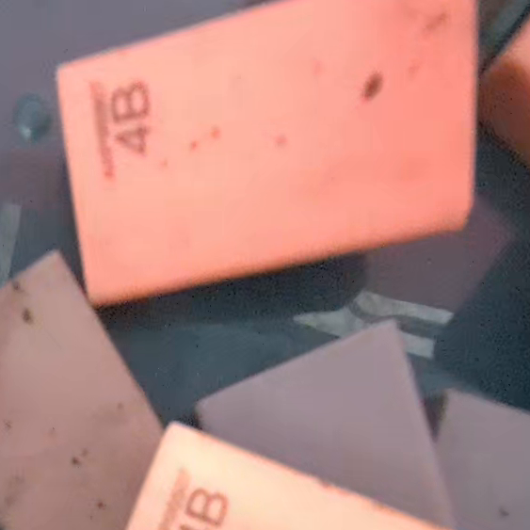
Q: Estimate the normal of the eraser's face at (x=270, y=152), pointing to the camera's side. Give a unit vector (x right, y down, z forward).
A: x=0.08, y=-0.11, z=-0.99
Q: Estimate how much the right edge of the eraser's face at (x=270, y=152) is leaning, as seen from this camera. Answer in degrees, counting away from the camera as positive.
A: 4
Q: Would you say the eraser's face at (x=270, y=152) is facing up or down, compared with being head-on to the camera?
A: Up.
